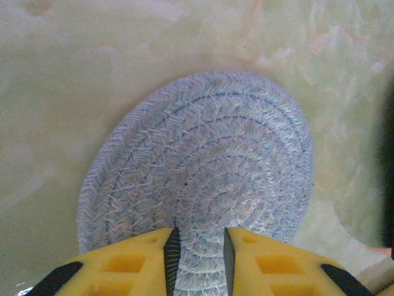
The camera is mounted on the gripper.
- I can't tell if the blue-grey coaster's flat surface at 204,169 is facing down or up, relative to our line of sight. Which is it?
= down
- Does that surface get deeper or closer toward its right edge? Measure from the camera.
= deeper
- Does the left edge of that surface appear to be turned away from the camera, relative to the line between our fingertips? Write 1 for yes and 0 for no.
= 0
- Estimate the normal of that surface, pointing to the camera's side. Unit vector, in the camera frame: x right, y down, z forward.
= x=0.46, y=0.24, z=-0.85
